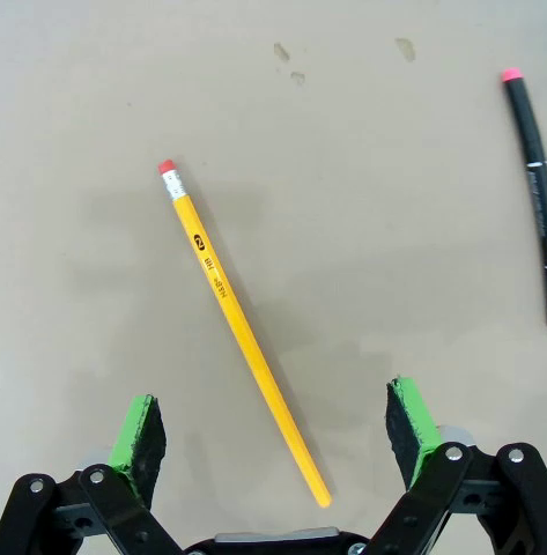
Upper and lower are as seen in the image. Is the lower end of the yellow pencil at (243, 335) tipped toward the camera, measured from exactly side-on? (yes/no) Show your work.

Ends: lower (326, 506); upper (164, 161)
Axis, upper to lower (right, down, forward): (0.40, 0.90, 0.17)
Result: No

